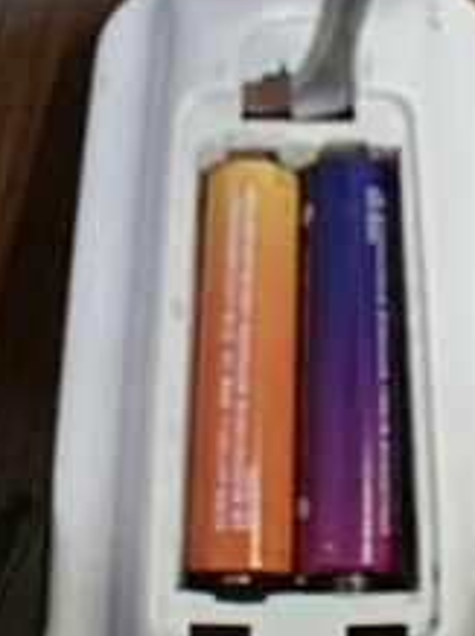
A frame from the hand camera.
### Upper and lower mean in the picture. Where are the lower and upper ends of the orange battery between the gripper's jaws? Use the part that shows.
x=245, y=581 and x=253, y=158

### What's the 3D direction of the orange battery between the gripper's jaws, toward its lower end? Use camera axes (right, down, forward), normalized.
x=-0.03, y=0.94, z=-0.34

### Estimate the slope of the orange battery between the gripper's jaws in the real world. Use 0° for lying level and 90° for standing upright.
21°

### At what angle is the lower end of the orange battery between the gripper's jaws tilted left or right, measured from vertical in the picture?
1° left

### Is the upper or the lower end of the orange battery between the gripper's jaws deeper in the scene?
upper

